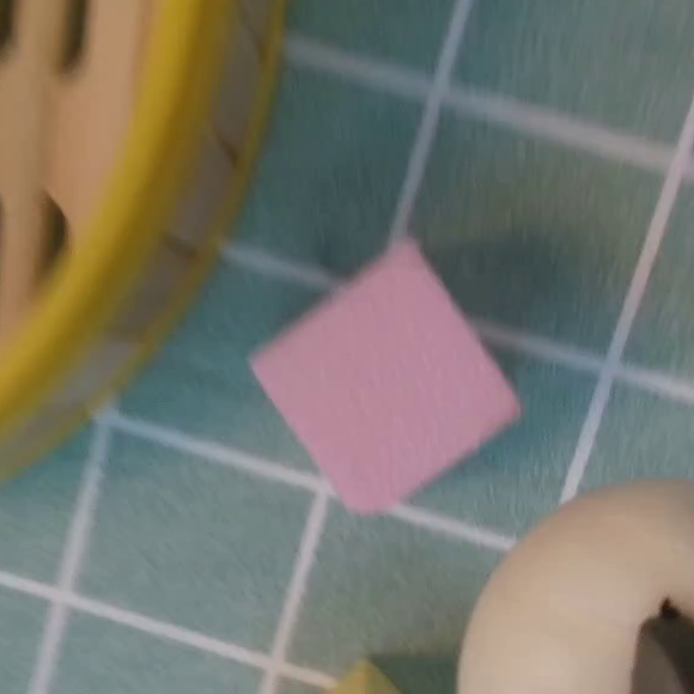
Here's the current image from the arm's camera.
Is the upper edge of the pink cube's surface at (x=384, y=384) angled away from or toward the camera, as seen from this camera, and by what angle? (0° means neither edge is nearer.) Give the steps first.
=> Normal (right, down, forward): x=-0.05, y=0.07, z=-1.00
Result: 6 degrees toward
